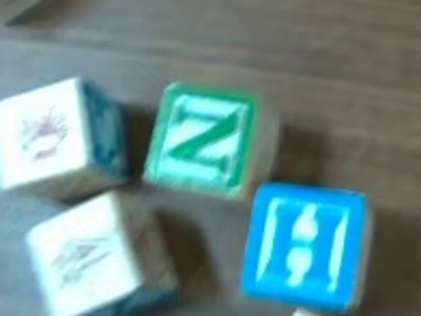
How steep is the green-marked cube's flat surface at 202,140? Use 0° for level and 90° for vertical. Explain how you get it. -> Normal (right, down, forward): (-0.33, -0.17, -0.93)
Up: (-0.31, -0.20, -0.93)
Result: 2°.
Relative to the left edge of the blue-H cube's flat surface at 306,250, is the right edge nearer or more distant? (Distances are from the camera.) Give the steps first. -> Normal (right, down, forward): (-0.33, -0.19, -0.93)
Result: Nearer.
